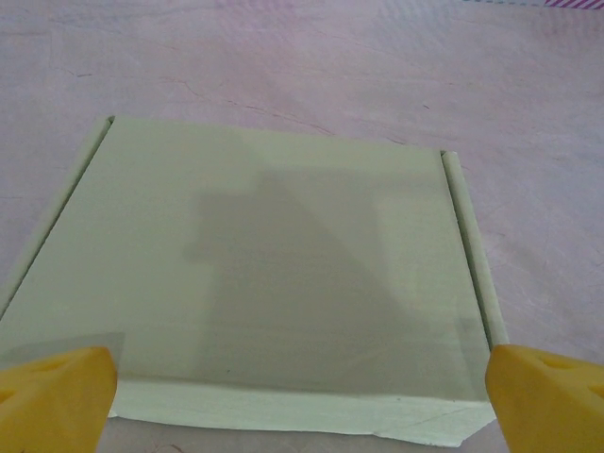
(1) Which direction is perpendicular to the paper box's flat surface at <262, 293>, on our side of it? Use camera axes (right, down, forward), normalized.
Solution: (0.10, -0.59, -0.80)
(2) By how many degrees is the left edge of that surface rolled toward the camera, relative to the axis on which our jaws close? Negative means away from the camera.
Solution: 5
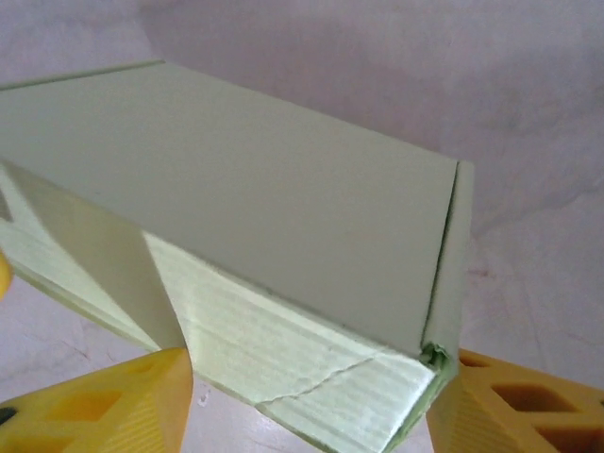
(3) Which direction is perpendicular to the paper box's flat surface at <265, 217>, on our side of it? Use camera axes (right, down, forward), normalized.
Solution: (0.21, -0.81, -0.55)
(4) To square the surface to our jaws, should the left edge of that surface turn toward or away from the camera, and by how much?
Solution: Turn it away from the camera by 12 degrees
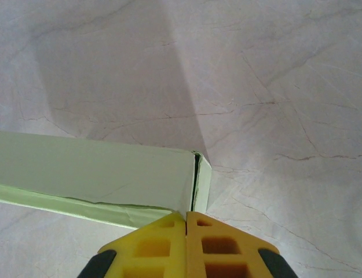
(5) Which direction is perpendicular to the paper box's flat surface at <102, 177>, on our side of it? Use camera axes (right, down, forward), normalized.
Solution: (-0.14, -0.73, -0.67)
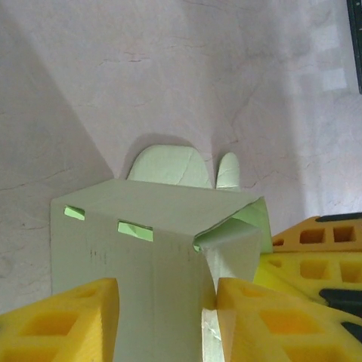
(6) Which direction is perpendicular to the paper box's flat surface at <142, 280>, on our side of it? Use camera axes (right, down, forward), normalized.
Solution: (-0.66, 0.07, -0.75)
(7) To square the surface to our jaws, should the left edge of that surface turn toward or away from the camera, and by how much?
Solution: Turn it toward the camera by 44 degrees
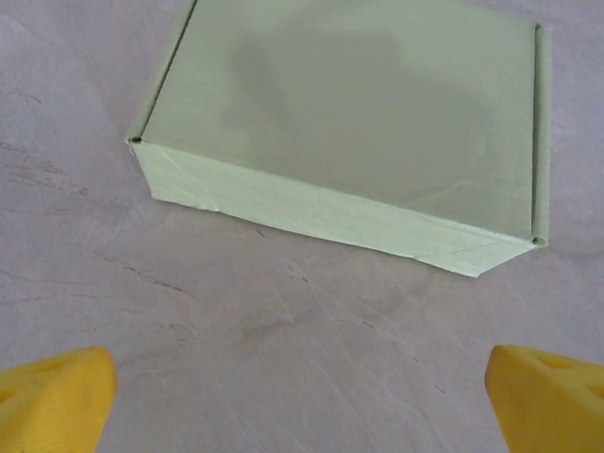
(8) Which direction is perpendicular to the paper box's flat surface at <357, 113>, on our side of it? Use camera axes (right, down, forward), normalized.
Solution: (0.14, -0.28, -0.95)
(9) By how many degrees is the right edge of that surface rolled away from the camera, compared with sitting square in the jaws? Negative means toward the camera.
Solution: 7
